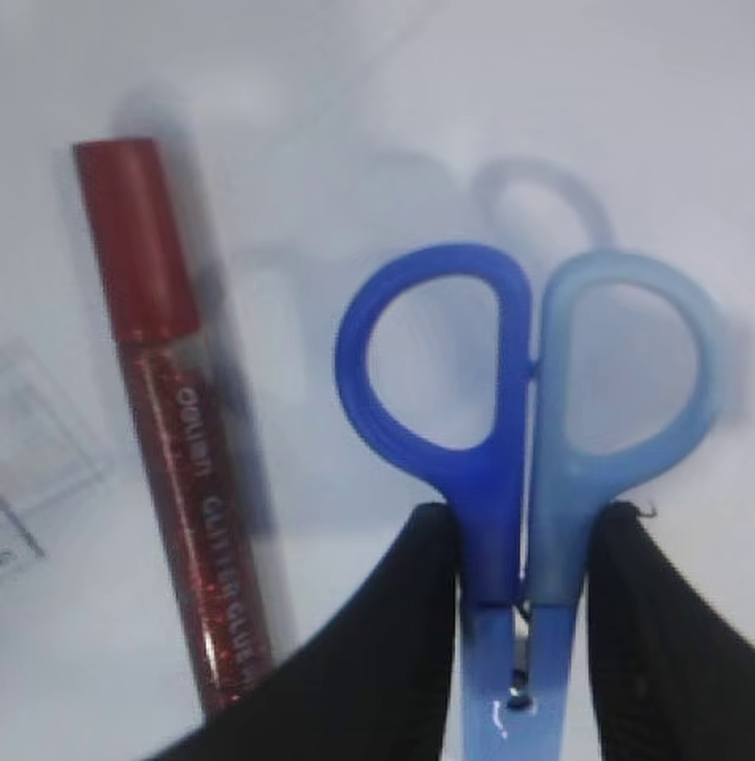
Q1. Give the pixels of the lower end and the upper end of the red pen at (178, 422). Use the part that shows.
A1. (241, 703) and (111, 140)

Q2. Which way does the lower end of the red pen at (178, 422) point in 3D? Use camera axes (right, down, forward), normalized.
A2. x=0.18, y=0.97, z=0.18

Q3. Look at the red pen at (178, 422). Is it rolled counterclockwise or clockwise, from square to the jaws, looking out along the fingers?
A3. Counterclockwise

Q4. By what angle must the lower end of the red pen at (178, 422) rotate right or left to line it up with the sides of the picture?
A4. Turn it 13 degrees left

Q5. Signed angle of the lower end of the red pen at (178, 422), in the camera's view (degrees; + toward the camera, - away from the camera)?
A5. -12

